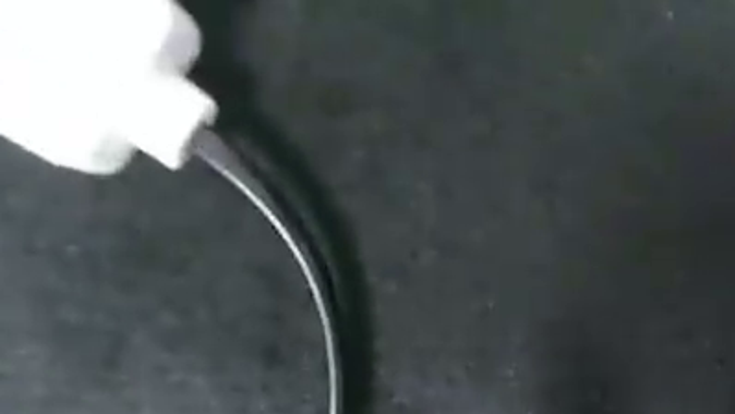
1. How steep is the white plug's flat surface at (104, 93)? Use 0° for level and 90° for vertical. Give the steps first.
Normal (right, down, forward): [-0.18, 0.20, -0.96]
Up: [-0.16, 0.20, -0.97]
Result: 1°
